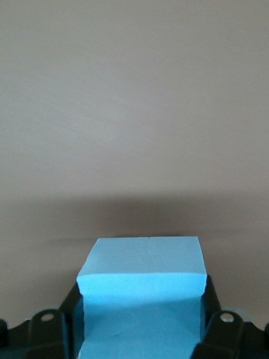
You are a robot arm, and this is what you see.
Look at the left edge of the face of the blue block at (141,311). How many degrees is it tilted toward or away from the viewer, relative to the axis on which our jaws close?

Toward by 3°

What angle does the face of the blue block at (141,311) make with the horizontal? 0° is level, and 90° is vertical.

4°

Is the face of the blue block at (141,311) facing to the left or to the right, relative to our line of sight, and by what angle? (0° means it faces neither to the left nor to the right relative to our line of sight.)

Left by 1°

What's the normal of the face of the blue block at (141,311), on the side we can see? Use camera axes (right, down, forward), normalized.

[-0.04, 0.06, -1.00]

